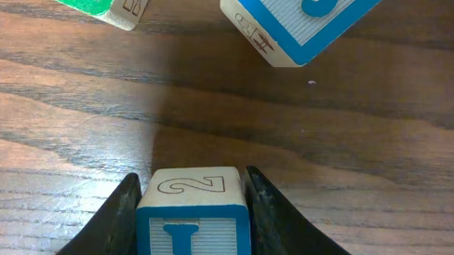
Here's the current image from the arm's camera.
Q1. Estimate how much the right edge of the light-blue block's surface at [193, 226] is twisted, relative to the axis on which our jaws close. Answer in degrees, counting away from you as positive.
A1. -2

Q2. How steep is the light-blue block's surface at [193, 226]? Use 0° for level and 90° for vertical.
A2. 6°

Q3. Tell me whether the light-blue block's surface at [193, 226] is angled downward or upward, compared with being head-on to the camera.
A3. Down

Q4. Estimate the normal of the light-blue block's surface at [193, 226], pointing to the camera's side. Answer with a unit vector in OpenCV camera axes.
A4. [0.10, 0.09, -0.99]

